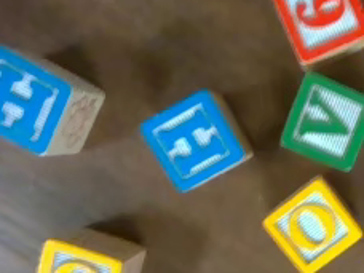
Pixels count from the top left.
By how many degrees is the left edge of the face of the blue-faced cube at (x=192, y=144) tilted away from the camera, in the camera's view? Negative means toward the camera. 14
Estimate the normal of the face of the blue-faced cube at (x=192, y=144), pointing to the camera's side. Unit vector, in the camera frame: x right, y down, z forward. [-0.26, 0.03, -0.96]
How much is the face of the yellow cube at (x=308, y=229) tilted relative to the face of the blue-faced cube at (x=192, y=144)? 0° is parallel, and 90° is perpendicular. 1°
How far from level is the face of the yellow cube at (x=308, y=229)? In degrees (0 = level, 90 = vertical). 1°
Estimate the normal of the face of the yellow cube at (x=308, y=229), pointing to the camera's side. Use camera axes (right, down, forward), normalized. [-0.26, 0.02, -0.96]
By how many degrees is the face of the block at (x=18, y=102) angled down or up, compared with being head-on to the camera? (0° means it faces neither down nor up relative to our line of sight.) up by 2°
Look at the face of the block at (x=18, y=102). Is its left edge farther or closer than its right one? farther
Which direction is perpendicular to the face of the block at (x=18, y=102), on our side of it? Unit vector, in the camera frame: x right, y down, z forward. [-0.27, 0.00, -0.96]
